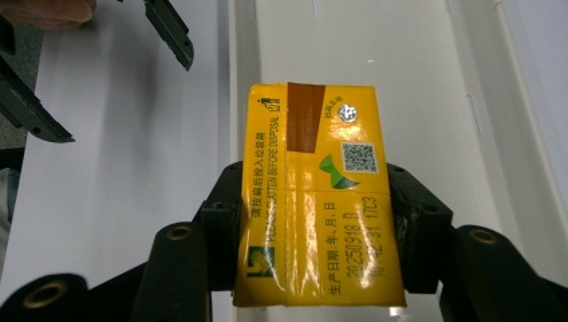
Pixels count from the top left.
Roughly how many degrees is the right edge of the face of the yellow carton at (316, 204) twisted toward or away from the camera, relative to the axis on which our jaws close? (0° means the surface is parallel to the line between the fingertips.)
toward by 1°
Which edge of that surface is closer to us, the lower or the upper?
lower
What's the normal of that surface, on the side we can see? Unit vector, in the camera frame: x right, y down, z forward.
x=0.00, y=-0.34, z=-0.94
